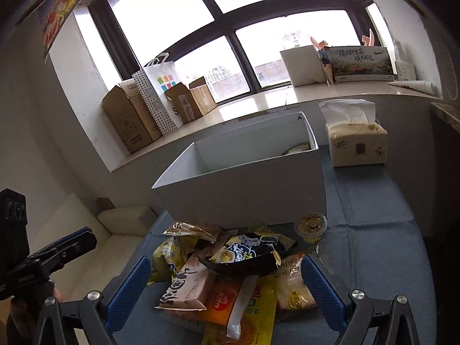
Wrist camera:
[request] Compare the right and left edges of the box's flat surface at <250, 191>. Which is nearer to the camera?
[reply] Right.
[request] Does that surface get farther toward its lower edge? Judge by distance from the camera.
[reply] Yes.
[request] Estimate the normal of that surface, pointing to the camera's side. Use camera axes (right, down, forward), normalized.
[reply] (-0.23, 0.53, -0.81)
